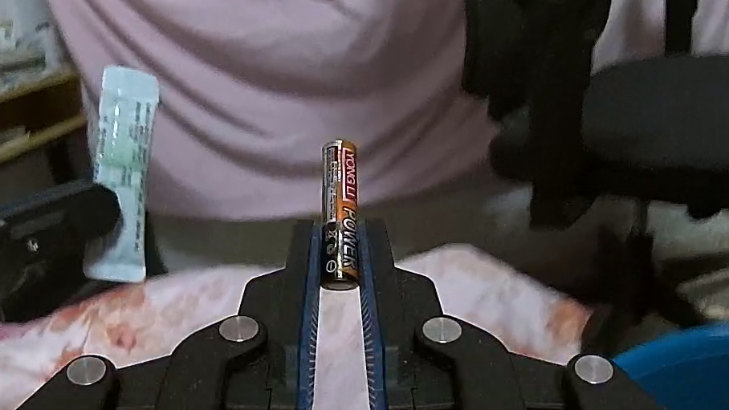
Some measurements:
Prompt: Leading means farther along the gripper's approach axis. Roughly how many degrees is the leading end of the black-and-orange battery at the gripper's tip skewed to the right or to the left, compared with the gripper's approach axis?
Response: 0°.

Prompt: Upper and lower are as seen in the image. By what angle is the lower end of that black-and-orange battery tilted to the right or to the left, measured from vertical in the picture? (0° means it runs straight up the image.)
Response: To the right by 1°.

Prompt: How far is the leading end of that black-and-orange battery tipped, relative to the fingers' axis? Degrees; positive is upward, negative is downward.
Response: 26

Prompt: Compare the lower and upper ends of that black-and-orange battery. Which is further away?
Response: The upper end.

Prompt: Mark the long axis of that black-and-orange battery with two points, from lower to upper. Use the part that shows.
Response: (342,289) and (339,139)

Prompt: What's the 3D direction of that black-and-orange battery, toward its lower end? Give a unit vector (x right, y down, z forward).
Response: x=0.05, y=0.79, z=-0.61

